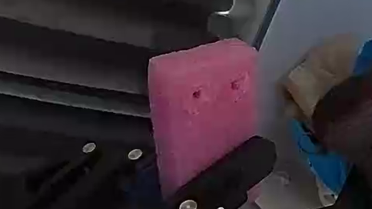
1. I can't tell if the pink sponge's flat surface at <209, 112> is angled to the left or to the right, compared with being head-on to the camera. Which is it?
to the right
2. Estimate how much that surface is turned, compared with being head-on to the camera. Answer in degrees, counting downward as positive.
21
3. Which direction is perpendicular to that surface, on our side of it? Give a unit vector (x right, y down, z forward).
[0.49, 0.29, -0.82]
